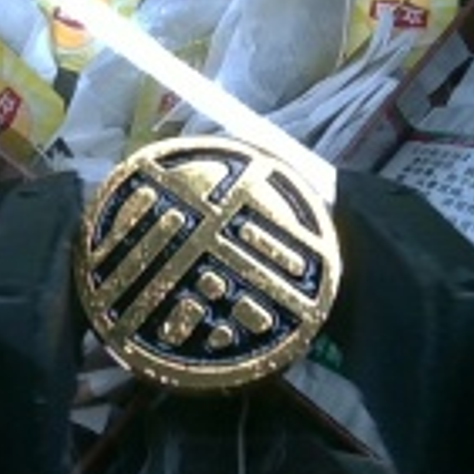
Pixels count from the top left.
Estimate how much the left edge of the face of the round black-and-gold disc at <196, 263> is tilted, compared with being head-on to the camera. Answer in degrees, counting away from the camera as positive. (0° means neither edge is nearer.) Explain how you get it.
Normal (right, down, forward): (0.05, -0.26, -0.97)
Result: 0
